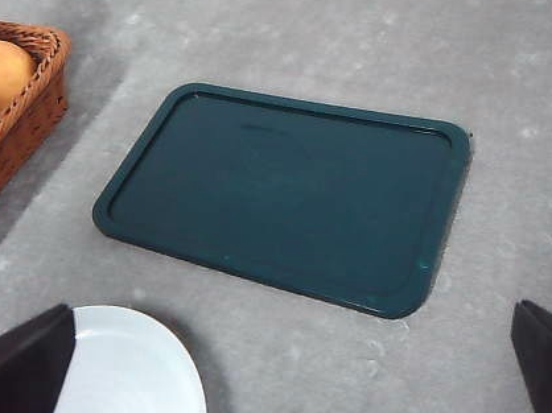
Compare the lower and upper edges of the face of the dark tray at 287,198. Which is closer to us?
lower
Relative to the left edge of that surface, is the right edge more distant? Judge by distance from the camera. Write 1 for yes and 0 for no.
0
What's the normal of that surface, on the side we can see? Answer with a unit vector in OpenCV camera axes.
x=-0.23, y=-0.55, z=-0.80
